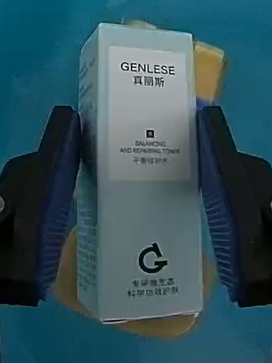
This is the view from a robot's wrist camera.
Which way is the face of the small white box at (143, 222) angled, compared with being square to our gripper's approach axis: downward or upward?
upward
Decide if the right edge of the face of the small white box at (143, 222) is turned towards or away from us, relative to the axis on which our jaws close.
away from us
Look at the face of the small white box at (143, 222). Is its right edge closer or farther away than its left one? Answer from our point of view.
farther away
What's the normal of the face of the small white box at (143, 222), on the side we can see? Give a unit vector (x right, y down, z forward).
x=0.31, y=0.04, z=-0.95
